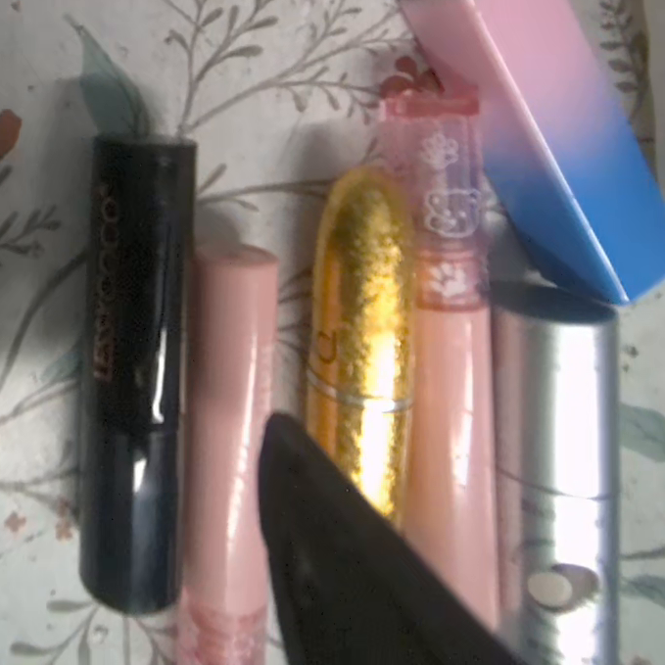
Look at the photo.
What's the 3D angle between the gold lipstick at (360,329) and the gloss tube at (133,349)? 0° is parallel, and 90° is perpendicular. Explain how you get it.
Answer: Ends: upper (361,166); lower (358,513)
Axis, lower to upper (right, down, forward): (0.08, -0.95, -0.30)
Other ends: upper (136,137); lower (128,613)
Other axis, lower to upper: (0.10, -0.93, -0.35)
Result: 3 degrees
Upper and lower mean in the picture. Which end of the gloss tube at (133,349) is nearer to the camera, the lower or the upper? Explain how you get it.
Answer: Ends: upper (136,137); lower (128,613)
Axis, lower to upper (right, down, forward): (0.10, -0.93, -0.35)
Result: upper
